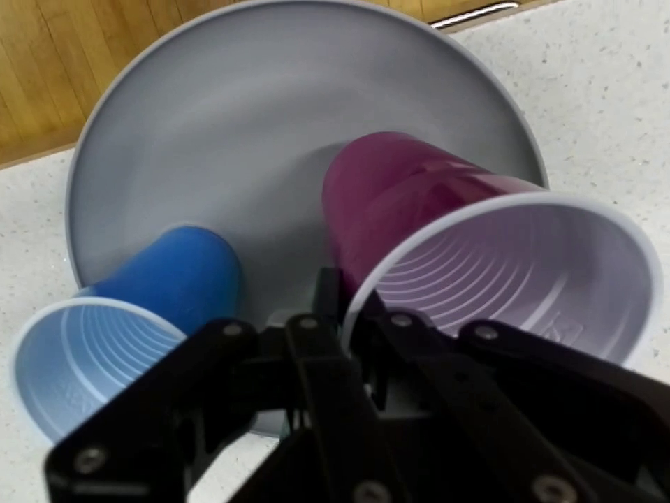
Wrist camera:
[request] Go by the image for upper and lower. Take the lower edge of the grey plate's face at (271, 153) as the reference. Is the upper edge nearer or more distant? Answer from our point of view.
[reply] nearer
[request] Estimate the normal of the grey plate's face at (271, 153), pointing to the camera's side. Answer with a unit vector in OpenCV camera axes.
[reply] [0.02, 0.43, -0.90]
